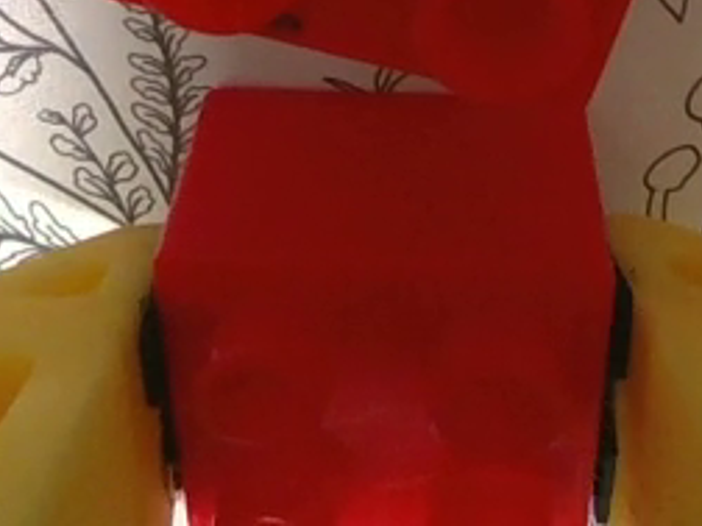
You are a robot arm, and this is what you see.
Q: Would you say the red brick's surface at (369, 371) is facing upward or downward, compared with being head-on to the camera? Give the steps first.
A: Normal (right, down, forward): x=-0.07, y=0.65, z=-0.75
Result: Downward
